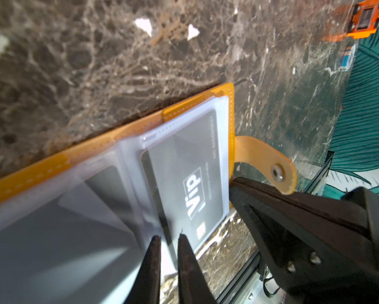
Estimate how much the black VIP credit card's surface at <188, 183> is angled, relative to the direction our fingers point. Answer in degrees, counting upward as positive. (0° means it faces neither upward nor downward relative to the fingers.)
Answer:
9
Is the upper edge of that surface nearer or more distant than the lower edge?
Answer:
nearer
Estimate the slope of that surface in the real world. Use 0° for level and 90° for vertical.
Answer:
2 degrees
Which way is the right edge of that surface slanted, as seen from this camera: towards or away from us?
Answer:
away
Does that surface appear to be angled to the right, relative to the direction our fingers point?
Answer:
yes
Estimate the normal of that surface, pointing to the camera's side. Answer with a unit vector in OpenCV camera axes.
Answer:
[0.72, 0.26, -0.64]
